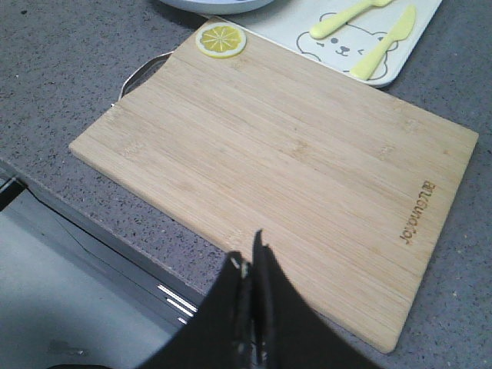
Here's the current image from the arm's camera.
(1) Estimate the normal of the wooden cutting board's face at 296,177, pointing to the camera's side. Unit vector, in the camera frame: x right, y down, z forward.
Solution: x=0.03, y=-0.50, z=-0.86
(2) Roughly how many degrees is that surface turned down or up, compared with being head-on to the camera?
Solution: Up by 32°
